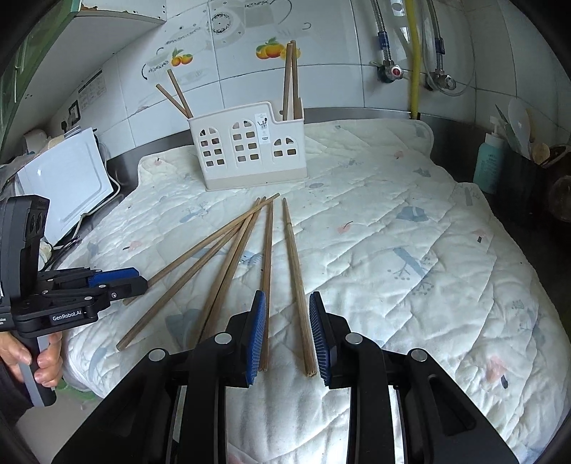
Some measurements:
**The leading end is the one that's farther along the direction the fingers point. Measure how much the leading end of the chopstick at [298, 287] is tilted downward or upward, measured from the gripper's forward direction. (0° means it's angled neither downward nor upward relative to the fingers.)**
up by 22 degrees

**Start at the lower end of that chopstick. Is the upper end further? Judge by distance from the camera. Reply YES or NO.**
YES

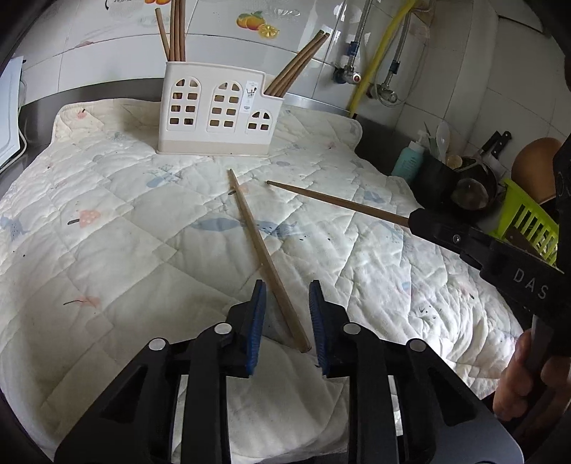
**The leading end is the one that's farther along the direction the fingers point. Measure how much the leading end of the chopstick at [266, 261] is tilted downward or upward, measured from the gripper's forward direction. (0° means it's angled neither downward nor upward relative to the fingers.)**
up by 28 degrees

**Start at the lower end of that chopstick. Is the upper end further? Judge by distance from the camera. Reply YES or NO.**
YES

